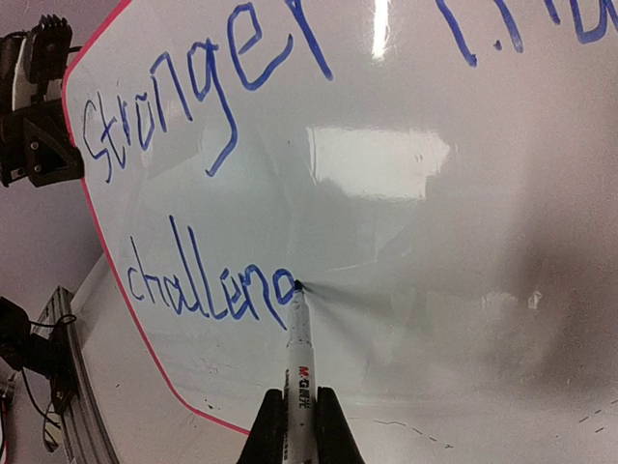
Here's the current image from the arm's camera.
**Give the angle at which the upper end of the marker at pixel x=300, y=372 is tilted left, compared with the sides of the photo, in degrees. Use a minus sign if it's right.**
1

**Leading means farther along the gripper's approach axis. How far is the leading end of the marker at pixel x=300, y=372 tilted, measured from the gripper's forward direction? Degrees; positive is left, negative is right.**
1

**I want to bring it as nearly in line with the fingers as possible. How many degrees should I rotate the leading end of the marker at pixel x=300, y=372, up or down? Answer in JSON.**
{"turn": "up", "degrees": 1}

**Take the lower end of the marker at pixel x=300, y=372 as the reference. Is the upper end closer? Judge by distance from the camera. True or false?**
false

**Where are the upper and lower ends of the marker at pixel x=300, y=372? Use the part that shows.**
x=299, y=280 and x=301, y=463

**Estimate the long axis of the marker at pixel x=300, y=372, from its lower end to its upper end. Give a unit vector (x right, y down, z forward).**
x=-0.03, y=-0.43, z=0.90

